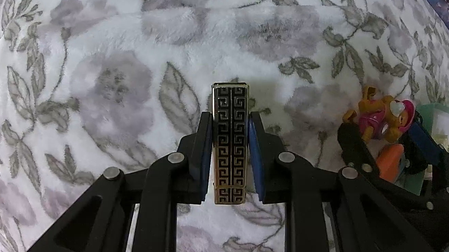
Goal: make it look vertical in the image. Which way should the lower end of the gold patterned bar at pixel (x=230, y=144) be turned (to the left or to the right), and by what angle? turn it left by 3°
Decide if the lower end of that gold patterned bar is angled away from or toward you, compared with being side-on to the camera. away
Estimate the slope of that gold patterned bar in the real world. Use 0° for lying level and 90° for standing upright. 16°
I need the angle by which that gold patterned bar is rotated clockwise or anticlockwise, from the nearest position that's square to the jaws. anticlockwise by 3°
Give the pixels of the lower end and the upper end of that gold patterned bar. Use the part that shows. (x=233, y=204) and (x=227, y=83)
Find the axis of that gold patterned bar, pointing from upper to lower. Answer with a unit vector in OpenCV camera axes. [0.05, 0.94, 0.33]
